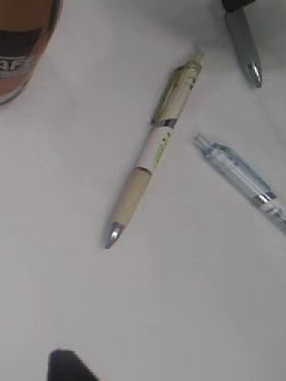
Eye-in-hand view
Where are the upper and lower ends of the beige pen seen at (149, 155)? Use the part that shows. (196, 52) and (107, 248)
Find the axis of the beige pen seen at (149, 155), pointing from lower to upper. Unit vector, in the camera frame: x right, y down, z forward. (0.34, -0.84, 0.42)
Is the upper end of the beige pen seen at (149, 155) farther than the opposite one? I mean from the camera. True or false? True
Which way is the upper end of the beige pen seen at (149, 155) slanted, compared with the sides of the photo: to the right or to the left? Right
